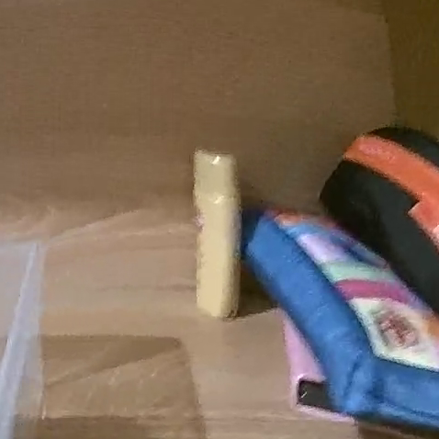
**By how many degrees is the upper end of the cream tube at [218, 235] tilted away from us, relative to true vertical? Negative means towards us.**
-3

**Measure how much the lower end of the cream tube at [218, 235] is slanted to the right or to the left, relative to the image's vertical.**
1 deg right

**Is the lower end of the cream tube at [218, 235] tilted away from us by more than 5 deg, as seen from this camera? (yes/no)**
yes

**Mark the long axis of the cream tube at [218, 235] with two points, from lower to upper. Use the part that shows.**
[216, 320] and [214, 150]

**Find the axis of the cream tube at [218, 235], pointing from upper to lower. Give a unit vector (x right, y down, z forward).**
x=-0.05, y=0.96, z=0.28

